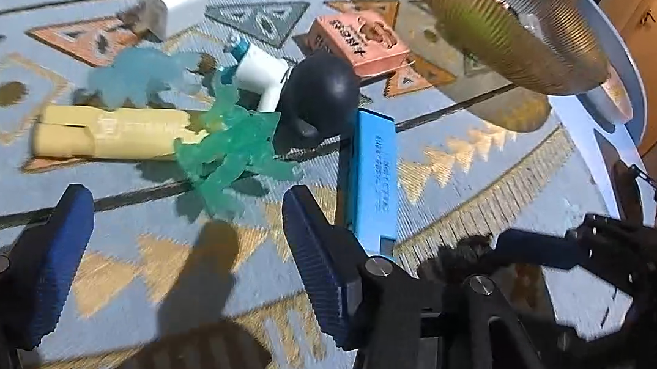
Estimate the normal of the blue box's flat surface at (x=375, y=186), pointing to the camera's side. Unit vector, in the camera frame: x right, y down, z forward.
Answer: [0.47, -0.42, -0.78]
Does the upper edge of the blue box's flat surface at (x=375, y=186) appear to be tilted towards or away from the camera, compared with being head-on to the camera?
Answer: Away
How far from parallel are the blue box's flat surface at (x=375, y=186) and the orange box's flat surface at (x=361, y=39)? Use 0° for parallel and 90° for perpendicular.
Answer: 2 deg
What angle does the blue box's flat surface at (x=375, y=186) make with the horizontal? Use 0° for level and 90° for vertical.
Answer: 2 deg
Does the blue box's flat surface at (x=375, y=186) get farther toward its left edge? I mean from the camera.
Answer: No
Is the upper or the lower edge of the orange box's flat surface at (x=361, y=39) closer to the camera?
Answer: Lower
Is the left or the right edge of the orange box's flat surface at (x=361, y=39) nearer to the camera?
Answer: Left
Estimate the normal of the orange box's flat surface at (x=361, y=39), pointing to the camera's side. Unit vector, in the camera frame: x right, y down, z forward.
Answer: [0.44, -0.42, -0.79]
